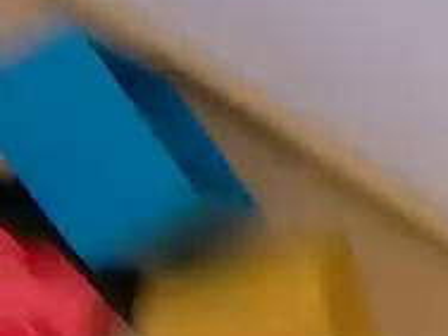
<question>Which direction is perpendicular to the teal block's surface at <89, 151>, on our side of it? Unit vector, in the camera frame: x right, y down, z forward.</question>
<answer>x=-0.40, y=-0.11, z=-0.91</answer>
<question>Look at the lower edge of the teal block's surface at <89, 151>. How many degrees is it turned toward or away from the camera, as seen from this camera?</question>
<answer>toward by 8°</answer>
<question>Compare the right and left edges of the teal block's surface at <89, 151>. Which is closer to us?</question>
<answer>right</answer>
